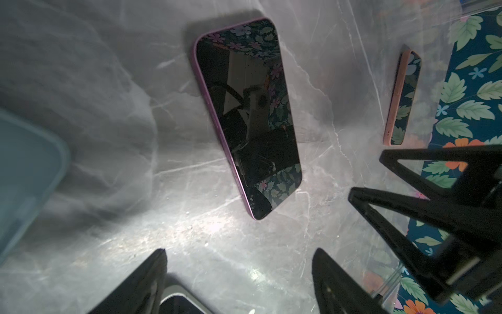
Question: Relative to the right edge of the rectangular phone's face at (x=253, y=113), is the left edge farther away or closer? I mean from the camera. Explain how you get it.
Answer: Normal (right, down, forward): (0.58, 0.20, -0.79)
Result: Closer.

